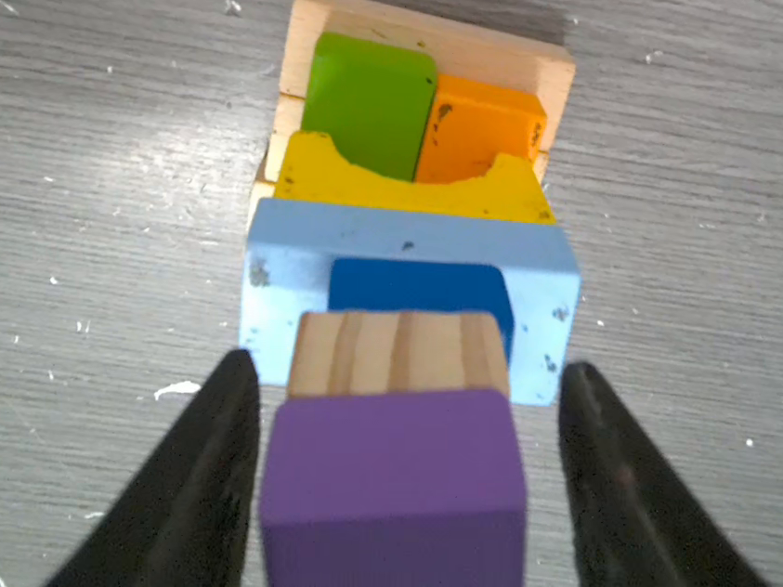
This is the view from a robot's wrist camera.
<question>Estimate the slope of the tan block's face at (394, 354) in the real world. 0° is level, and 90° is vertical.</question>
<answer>86°</answer>
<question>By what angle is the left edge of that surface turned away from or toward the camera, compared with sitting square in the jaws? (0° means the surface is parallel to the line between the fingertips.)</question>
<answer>toward by 3°</answer>
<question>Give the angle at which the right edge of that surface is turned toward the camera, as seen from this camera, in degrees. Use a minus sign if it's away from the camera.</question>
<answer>-4</answer>
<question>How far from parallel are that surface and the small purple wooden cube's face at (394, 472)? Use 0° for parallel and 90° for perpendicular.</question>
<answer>6°</answer>
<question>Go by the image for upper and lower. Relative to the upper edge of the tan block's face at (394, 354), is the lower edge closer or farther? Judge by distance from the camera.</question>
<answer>closer</answer>
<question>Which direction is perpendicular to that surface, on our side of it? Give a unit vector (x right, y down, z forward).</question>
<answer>[0.04, -0.82, -0.58]</answer>
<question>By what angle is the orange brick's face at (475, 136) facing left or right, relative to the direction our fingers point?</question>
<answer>right by 2°</answer>
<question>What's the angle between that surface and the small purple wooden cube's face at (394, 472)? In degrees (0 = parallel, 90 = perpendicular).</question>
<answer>80°</answer>
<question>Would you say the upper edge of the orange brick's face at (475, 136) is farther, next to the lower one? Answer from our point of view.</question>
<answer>no</answer>
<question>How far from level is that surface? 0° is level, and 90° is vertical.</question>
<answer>8°</answer>
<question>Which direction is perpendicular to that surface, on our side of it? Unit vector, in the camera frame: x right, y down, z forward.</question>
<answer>[0.01, 0.52, -0.85]</answer>
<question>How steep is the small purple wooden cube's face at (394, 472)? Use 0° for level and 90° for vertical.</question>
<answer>88°</answer>
